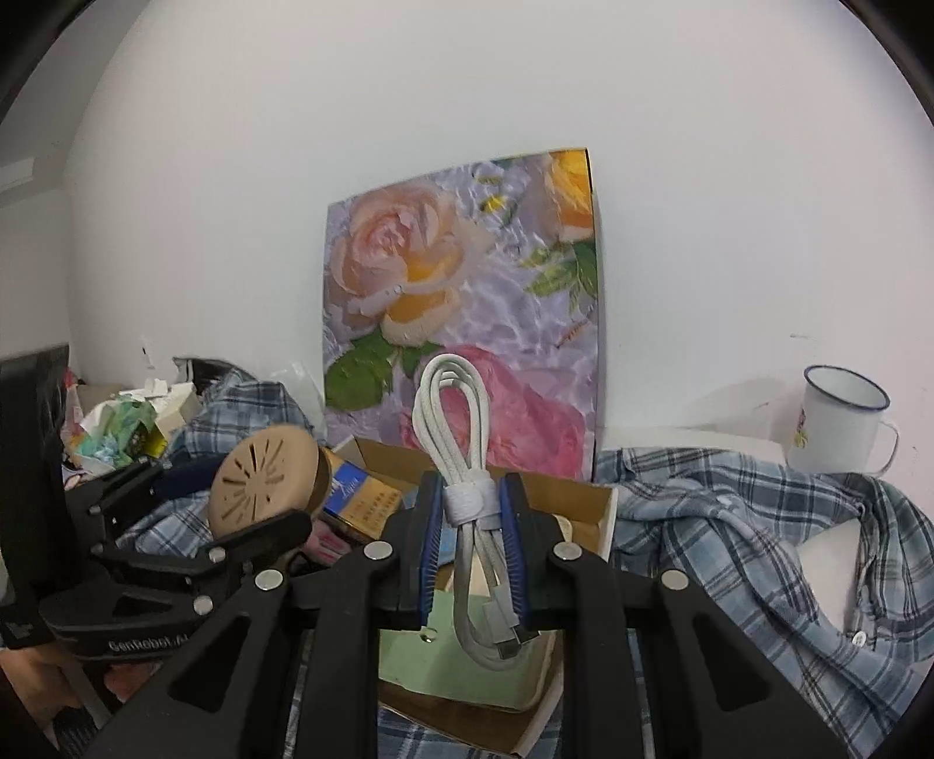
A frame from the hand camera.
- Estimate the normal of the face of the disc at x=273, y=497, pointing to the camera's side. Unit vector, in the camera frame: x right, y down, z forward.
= [-0.30, -0.69, -0.66]
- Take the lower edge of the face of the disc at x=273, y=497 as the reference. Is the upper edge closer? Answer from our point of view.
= No.
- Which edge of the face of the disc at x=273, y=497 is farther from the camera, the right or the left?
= The left edge.
